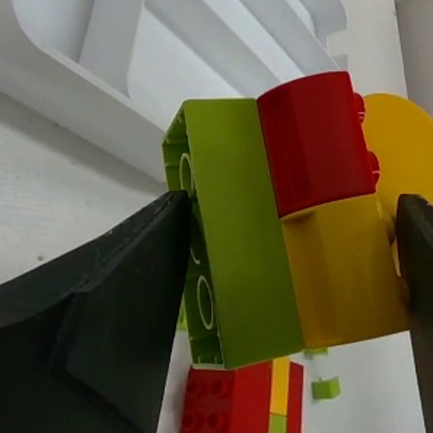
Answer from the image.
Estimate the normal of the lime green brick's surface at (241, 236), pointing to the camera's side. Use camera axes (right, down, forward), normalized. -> [0.07, -0.23, -0.97]
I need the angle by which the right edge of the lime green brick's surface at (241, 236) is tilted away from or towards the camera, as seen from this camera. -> 6 degrees away
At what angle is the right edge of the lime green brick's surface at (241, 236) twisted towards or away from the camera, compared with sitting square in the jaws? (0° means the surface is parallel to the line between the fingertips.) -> 15 degrees away
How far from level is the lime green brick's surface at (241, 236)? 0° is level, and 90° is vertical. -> 50 degrees
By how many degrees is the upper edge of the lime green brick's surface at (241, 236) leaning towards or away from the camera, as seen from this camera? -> 12 degrees away
